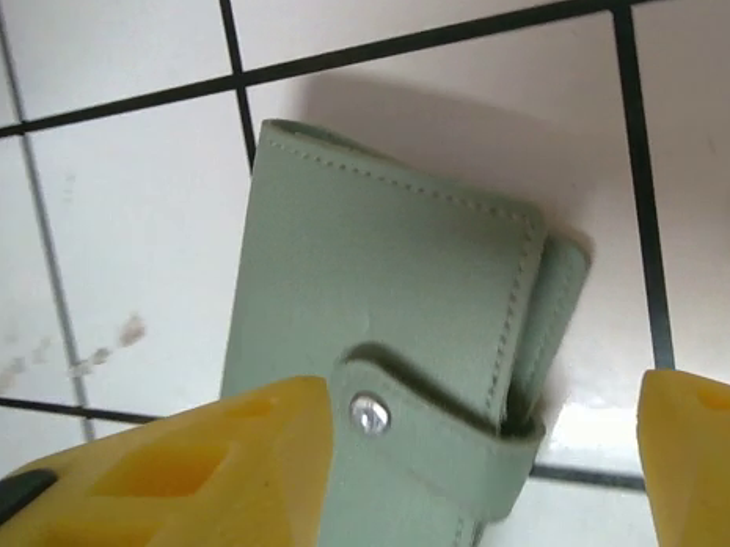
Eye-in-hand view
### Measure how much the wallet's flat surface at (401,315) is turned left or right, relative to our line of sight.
38 degrees left

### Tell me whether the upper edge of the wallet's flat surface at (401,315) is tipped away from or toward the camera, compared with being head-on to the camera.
toward the camera

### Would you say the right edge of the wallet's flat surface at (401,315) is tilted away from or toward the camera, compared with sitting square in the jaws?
toward the camera

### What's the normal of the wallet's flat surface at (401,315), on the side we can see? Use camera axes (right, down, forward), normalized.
(-0.64, 0.24, -0.73)

